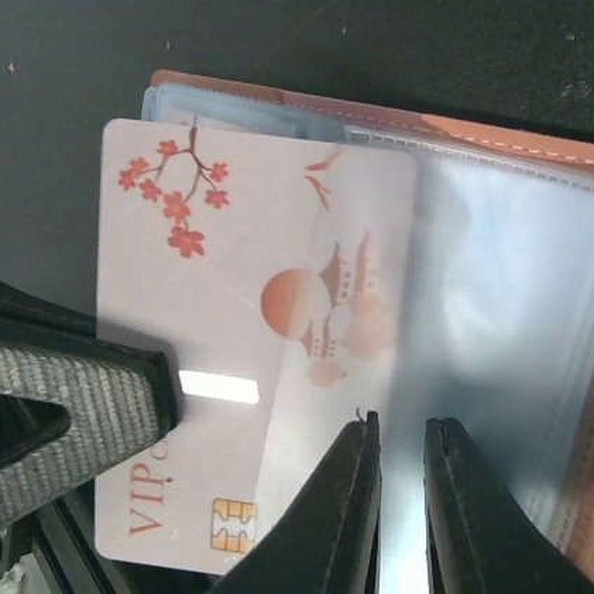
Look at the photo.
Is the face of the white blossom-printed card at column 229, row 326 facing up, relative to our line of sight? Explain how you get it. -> Normal (right, down, forward): (-0.27, 0.23, -0.94)
Result: Nope.
